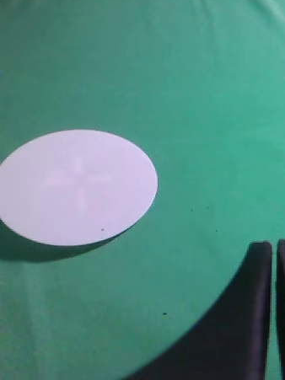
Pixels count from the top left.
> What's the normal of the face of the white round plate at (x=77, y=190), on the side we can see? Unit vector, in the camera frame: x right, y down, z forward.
(-0.02, -0.64, -0.77)
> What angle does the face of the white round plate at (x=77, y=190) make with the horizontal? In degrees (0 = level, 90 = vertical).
6 degrees
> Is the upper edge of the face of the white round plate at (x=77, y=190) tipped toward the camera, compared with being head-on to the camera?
no
